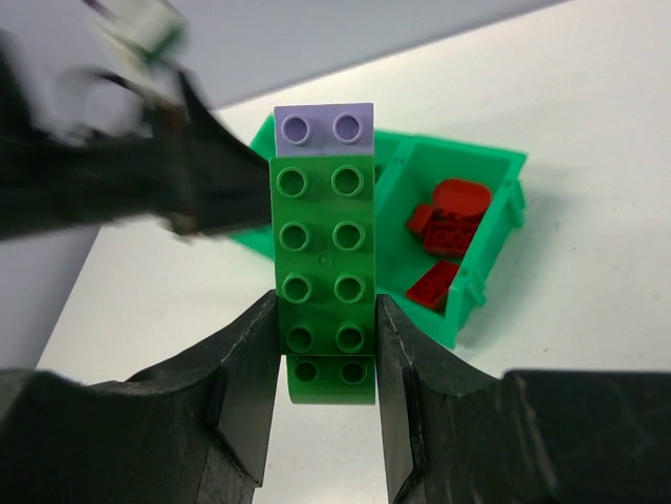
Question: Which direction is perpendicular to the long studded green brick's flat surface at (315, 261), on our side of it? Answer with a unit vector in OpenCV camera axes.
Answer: [-0.05, 0.24, -0.97]

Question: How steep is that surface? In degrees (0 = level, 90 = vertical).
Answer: 49°.

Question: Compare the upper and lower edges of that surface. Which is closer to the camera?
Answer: Upper.

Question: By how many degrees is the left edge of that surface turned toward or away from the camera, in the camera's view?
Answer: 6° away.

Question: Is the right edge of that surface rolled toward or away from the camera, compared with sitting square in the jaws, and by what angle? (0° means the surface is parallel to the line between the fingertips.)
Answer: 1° toward.

